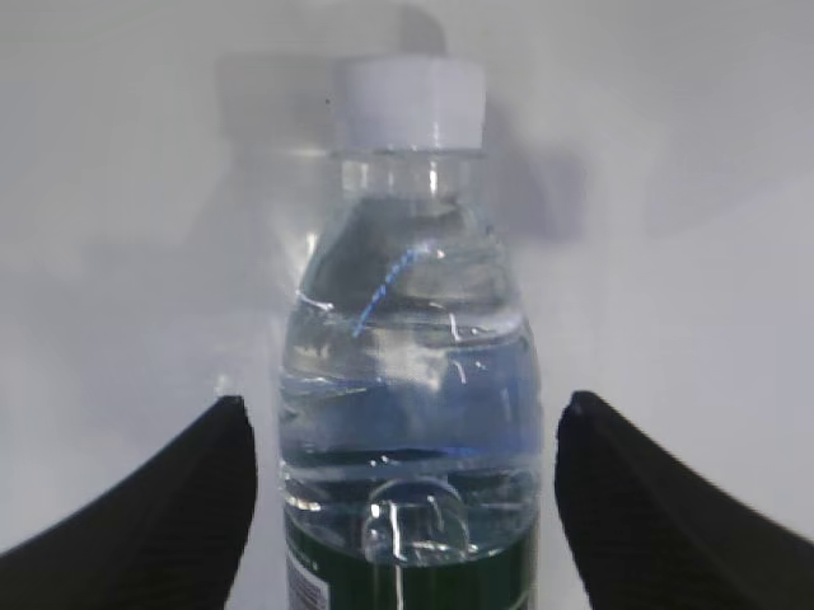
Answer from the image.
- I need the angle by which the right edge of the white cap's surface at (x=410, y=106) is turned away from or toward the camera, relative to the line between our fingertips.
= Toward by 1°.
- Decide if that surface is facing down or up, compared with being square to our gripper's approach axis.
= Up.
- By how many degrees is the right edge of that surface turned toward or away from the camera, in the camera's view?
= 0°.
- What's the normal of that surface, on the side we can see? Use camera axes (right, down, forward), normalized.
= (0.00, 0.27, -0.96)
